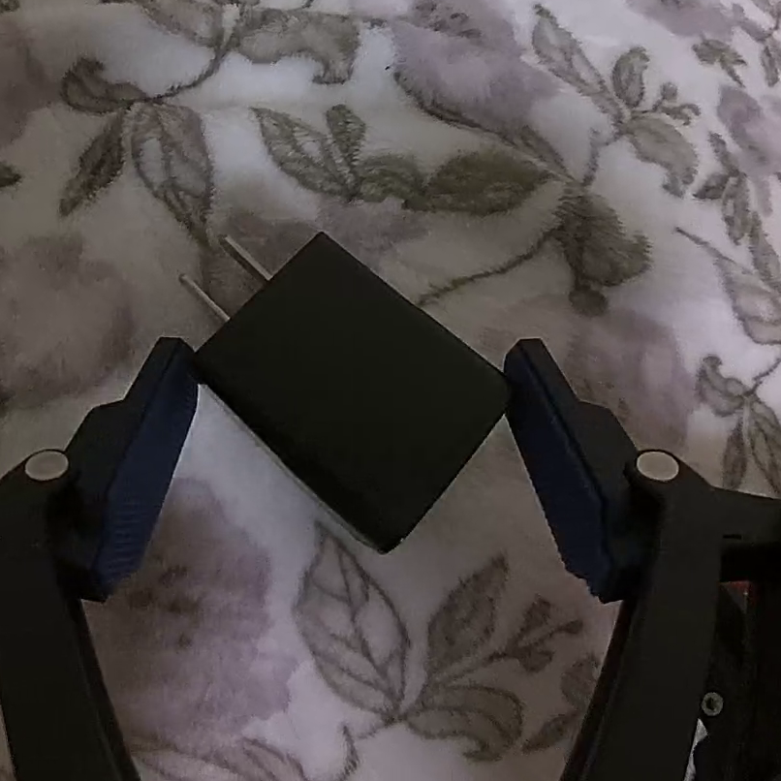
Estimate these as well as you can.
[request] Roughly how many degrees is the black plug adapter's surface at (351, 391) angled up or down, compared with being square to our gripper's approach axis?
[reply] 43° up
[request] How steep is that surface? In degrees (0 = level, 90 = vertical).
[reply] 6°
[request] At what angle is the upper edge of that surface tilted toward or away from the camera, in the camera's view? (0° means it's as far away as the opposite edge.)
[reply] 9° away from the camera
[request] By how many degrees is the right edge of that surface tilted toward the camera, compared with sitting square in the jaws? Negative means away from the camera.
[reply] -7
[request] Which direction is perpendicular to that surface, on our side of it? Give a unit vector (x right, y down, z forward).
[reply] (0.20, -0.16, -0.97)
